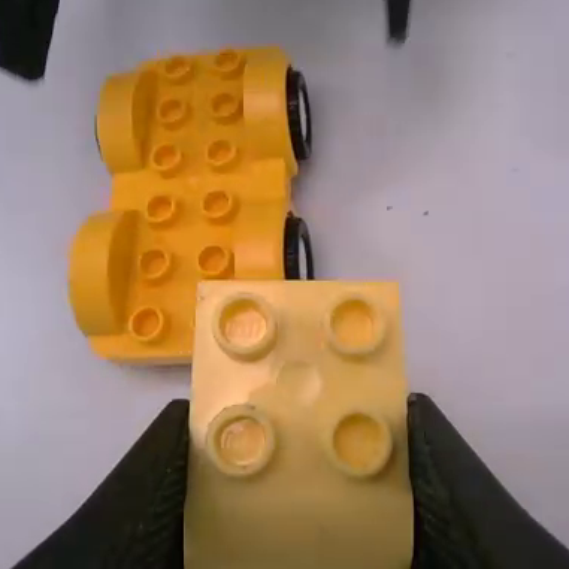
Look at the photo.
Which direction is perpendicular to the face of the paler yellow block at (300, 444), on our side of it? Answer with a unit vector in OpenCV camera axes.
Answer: [-0.03, -0.19, -0.98]
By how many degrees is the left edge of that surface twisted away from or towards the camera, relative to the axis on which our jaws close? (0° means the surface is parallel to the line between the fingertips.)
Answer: 0°
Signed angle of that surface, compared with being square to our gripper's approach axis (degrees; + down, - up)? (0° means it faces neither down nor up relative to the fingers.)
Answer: -43
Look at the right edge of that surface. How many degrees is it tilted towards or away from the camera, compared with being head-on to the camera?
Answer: 0°
